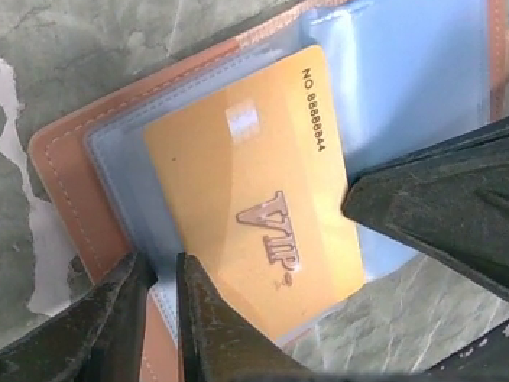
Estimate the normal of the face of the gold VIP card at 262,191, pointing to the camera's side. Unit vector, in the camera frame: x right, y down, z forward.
[0.51, 0.35, -0.78]
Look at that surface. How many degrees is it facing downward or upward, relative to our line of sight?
down by 24°
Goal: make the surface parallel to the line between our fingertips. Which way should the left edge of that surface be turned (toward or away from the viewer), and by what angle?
turn it away from the viewer by 25°
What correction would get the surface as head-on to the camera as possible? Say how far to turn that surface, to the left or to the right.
turn it left by 34°
